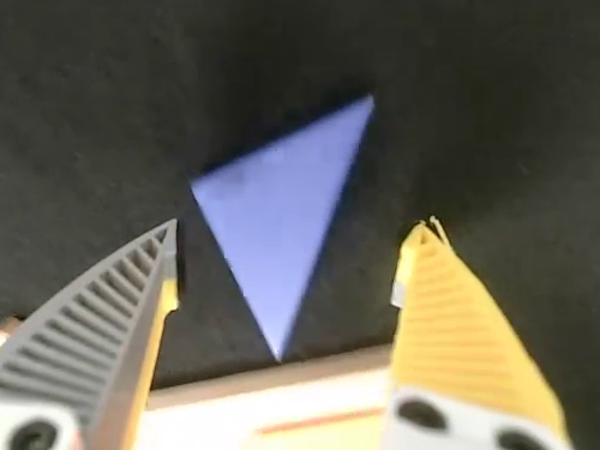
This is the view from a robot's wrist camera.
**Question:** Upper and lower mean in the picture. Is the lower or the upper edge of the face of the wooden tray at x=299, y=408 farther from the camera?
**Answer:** lower

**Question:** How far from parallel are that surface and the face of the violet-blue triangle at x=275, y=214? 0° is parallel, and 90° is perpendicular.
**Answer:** 1°

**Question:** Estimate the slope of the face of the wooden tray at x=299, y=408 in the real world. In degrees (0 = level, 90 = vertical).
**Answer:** 0°

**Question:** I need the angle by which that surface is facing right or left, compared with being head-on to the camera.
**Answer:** left by 6°

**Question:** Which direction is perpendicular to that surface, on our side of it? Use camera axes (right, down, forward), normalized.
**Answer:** (-0.06, 0.44, -0.90)

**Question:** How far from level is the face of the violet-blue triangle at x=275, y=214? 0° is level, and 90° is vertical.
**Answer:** 1°

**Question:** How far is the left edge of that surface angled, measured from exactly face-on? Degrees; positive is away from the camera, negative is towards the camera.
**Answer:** 5

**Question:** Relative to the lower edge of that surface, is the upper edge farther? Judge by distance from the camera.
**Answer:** no

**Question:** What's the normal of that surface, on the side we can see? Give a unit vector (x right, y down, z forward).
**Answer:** (-0.04, 0.44, -0.90)

